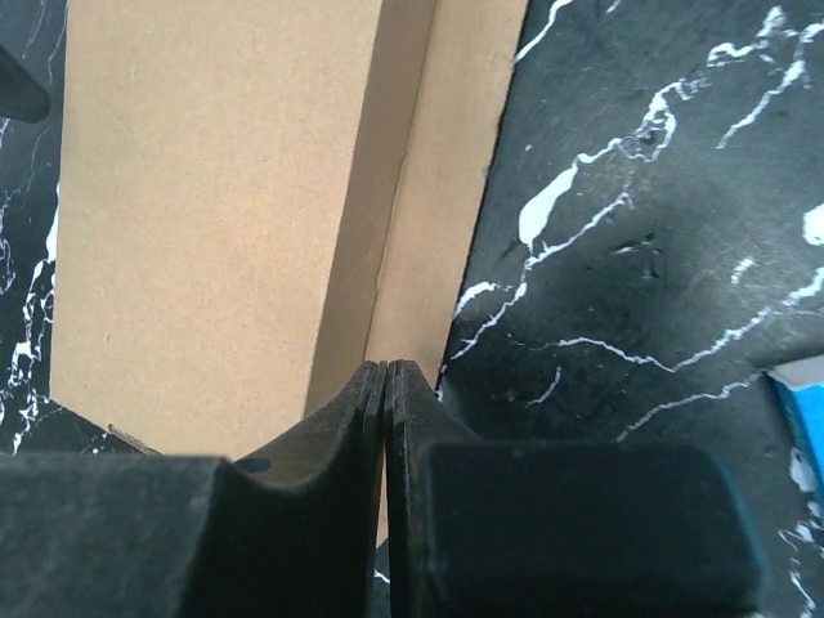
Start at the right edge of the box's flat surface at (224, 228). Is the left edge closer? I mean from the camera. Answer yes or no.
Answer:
No.
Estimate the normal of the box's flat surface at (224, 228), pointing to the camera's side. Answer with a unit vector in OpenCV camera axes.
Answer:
(-0.41, 0.13, -0.90)
